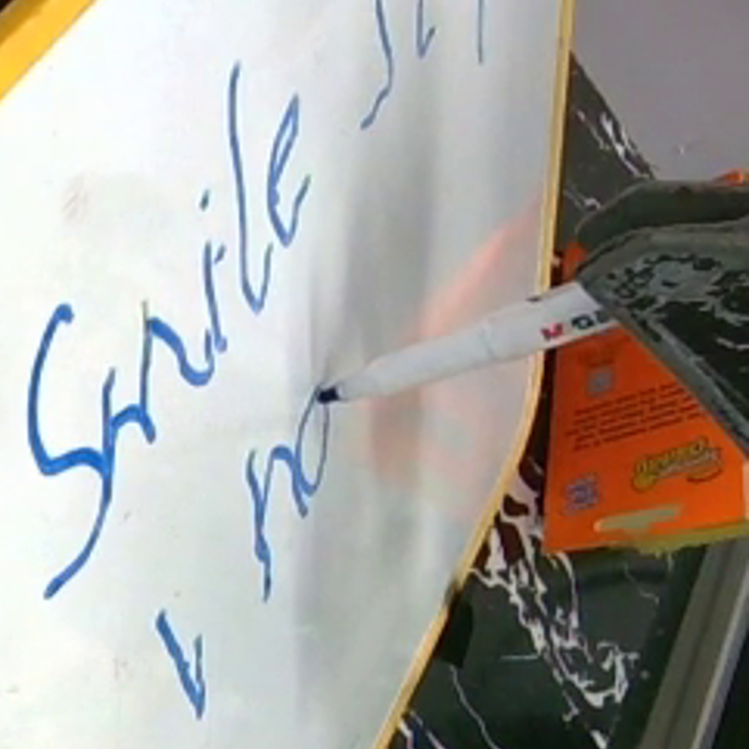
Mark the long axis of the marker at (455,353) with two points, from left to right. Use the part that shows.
(319,399) and (606,301)

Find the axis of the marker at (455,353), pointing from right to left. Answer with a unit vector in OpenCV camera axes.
x=-0.83, y=0.30, z=0.47

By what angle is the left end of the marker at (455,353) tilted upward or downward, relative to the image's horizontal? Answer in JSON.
{"direction": "down", "degrees": 19}

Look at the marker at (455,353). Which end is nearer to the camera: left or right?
right

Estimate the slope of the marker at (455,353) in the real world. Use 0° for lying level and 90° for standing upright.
86 degrees

